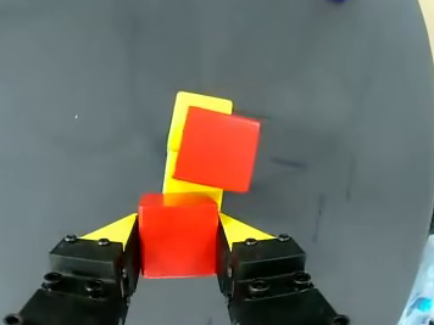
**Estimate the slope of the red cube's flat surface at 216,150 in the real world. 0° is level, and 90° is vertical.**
1°

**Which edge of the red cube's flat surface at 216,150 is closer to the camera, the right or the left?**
Left

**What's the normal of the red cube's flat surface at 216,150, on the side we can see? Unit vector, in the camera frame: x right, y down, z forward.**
x=0.15, y=-0.01, z=-0.99

